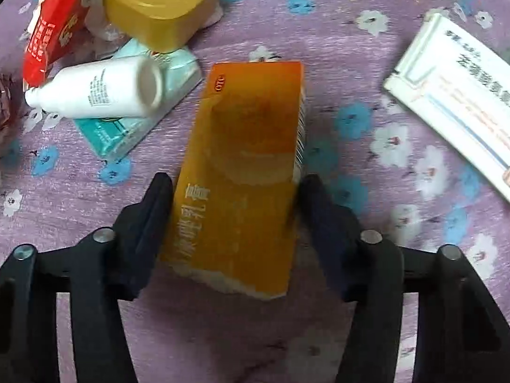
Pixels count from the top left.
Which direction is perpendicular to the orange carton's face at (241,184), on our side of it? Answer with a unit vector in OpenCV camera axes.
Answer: x=-0.02, y=-0.29, z=-0.96
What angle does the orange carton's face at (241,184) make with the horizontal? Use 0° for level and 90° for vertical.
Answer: 4°
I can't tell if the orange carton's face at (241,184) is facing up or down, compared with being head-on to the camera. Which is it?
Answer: up
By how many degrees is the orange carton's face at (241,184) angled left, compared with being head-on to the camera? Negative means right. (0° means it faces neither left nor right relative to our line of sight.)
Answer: 4
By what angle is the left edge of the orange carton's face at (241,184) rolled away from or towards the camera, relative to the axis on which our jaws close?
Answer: 5° away
